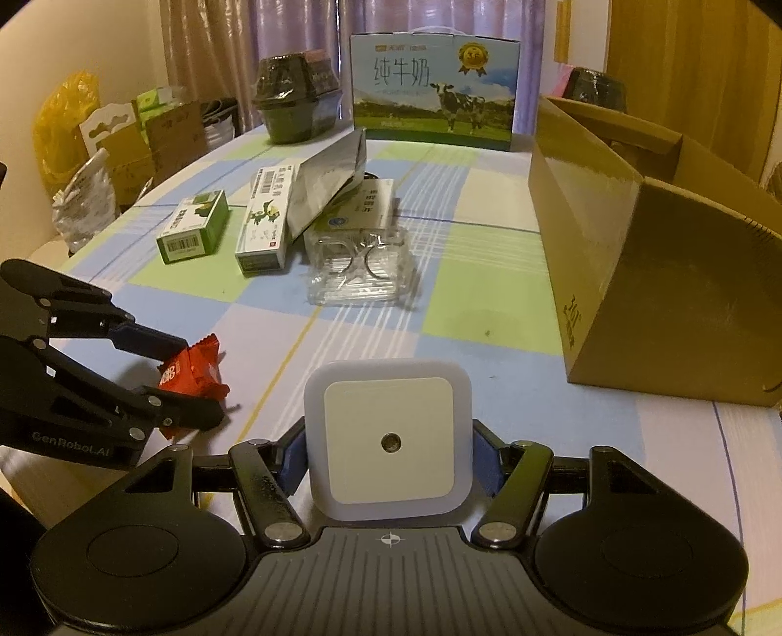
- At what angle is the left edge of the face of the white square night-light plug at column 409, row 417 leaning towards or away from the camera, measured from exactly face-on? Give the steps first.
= Normal (right, down, forward): [0.04, -0.28, -0.96]
Result: 5° towards.
